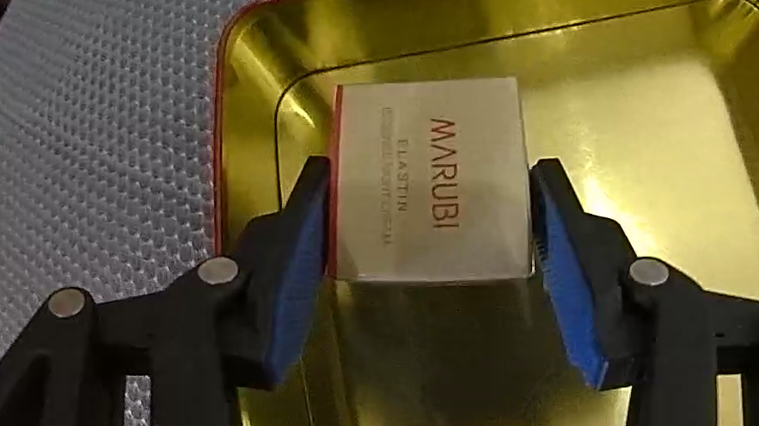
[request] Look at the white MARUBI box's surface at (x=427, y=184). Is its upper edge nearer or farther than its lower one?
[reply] farther
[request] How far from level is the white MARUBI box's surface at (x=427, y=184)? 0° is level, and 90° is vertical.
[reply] 2°
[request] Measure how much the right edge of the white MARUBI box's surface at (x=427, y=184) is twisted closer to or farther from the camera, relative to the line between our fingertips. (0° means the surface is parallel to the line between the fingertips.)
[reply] closer by 4°
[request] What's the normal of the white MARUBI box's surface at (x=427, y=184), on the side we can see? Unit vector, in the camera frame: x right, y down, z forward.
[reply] x=-0.15, y=-0.14, z=-0.98
